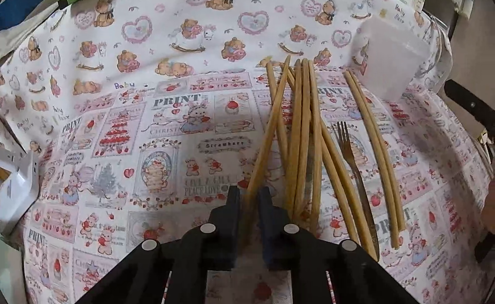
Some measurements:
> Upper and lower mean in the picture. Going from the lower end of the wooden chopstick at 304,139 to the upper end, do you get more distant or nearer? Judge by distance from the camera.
more distant
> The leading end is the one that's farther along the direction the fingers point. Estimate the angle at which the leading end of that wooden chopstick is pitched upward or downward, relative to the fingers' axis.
up by 39°
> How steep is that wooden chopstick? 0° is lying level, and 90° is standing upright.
2°
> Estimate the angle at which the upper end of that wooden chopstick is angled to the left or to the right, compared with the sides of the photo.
right by 4°
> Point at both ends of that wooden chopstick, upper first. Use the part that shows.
305,58 and 295,220
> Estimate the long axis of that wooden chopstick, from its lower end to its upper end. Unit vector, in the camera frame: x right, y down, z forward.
(0.23, -0.81, 0.53)
